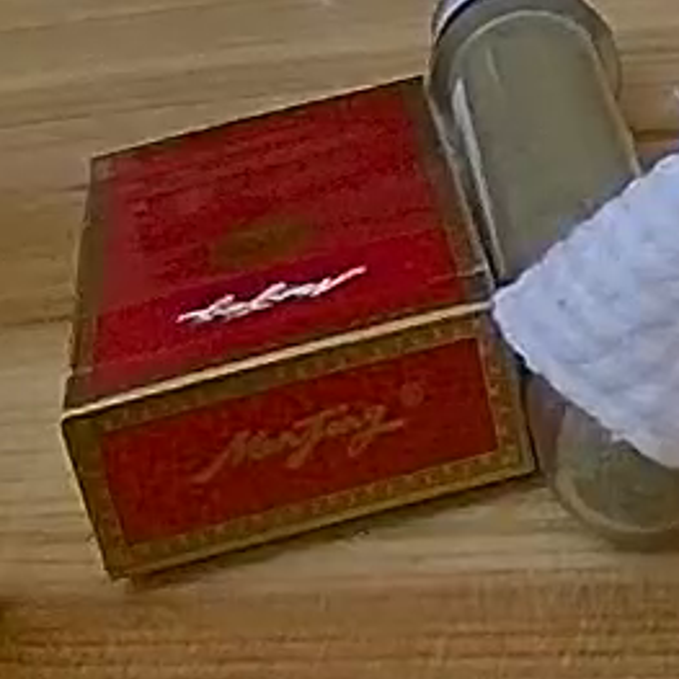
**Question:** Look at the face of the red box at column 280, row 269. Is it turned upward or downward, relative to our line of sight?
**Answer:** up

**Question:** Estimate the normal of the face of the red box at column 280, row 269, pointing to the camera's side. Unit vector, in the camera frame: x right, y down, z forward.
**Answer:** [-0.22, -0.87, -0.45]

